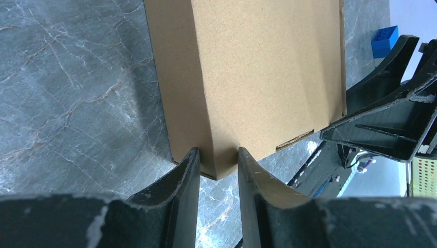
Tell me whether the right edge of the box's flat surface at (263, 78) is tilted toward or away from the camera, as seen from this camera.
away
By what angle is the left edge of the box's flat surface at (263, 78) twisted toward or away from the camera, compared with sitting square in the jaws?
toward by 39 deg
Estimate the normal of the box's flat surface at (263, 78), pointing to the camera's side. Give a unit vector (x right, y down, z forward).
x=0.62, y=0.08, z=-0.78
